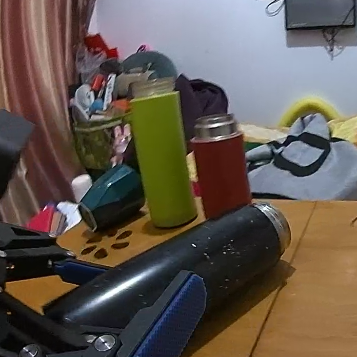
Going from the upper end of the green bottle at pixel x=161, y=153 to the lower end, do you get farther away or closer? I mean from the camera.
Farther away
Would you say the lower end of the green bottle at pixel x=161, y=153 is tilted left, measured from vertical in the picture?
No
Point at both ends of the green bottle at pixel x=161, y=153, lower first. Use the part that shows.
x=176, y=226 and x=153, y=80
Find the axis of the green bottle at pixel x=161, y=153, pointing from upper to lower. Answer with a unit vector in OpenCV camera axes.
[0.18, 0.95, 0.25]
